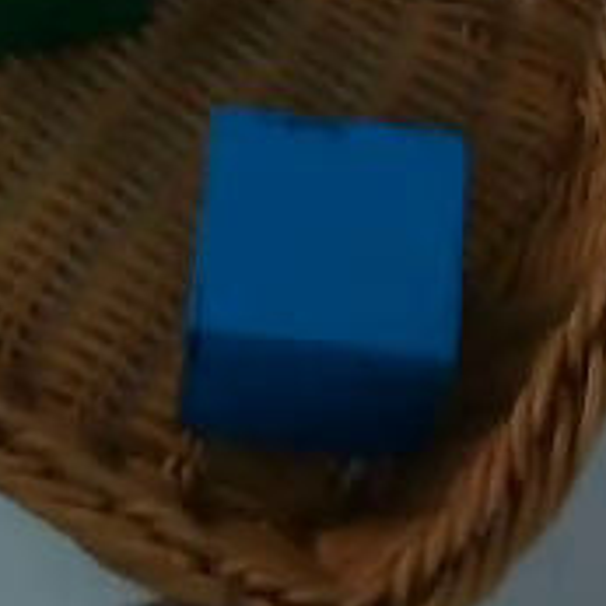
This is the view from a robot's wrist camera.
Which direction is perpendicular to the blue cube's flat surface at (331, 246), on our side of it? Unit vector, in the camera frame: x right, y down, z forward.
(0.09, -0.44, -0.90)
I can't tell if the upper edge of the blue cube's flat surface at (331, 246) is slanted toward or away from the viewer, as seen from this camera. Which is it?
away
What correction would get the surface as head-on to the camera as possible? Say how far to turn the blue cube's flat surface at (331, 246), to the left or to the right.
turn it 6 deg left
